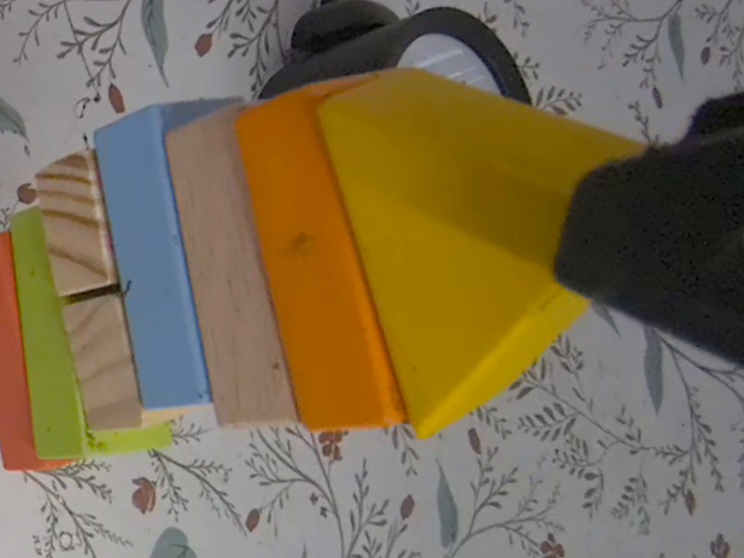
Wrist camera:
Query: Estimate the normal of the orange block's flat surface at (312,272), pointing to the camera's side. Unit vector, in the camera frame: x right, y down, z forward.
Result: x=-0.41, y=0.13, z=-0.90
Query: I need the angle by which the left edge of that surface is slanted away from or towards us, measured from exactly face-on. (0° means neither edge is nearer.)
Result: away by 27°
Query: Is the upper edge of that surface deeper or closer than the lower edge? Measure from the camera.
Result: closer
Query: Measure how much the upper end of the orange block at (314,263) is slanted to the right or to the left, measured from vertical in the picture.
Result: left by 14°
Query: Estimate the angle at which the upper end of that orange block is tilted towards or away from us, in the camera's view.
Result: towards by 1°
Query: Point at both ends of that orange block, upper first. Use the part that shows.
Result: (273,98) and (355,431)
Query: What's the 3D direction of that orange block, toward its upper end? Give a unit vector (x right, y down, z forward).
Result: x=-0.23, y=-0.97, z=-0.03
